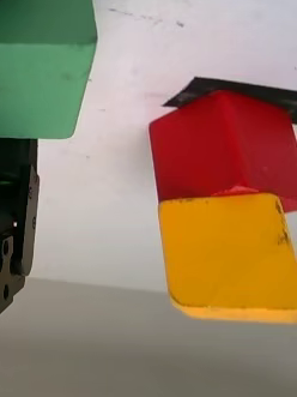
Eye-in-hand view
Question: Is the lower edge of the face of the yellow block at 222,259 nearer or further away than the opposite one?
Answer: Nearer.

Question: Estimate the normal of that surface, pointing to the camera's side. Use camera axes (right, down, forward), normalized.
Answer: [-0.20, -0.29, -0.93]

